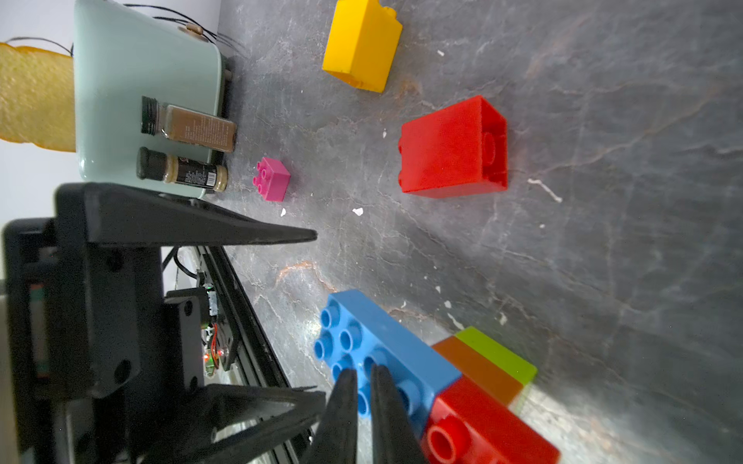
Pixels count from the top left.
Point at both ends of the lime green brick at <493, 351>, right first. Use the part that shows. <534, 378> and <459, 327>
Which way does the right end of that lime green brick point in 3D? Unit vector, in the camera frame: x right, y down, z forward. [0.67, 0.34, -0.66]
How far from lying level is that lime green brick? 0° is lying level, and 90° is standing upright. 1 deg.
